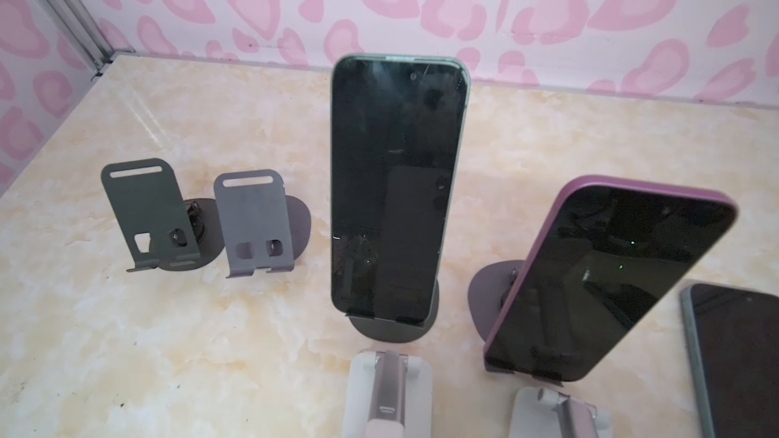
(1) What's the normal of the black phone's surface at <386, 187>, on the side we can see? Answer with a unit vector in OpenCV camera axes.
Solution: x=-0.13, y=0.31, z=-0.94
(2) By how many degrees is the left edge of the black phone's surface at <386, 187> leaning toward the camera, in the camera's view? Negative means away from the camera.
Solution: -8
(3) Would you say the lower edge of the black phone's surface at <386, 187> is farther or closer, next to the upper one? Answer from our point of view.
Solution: Farther
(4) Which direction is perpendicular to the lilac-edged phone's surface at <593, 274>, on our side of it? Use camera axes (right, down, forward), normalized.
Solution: x=-0.18, y=0.56, z=-0.81
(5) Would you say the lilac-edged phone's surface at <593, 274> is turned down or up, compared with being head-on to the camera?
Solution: Down
